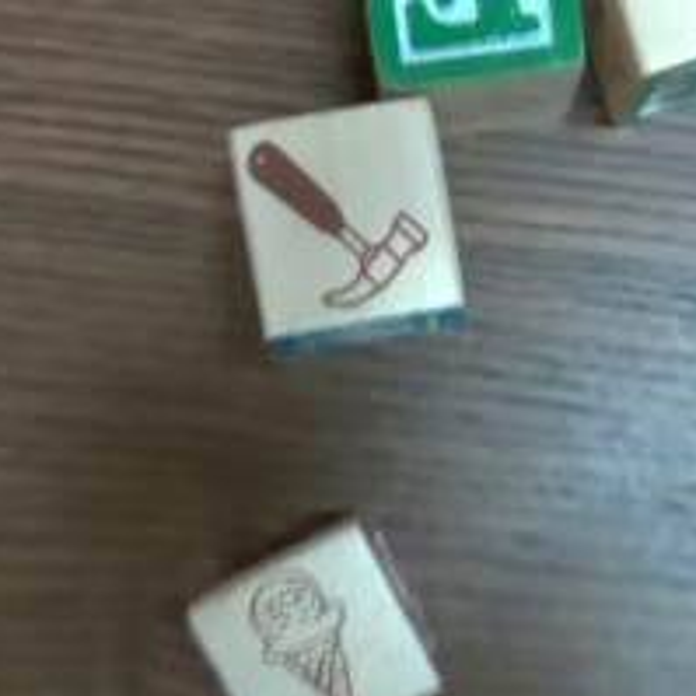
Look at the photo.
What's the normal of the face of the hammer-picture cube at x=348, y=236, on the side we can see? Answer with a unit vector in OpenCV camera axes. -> (-0.08, -0.09, -0.99)
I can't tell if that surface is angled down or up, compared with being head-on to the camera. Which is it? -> up
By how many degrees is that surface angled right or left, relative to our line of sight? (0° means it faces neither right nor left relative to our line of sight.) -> 4 degrees left
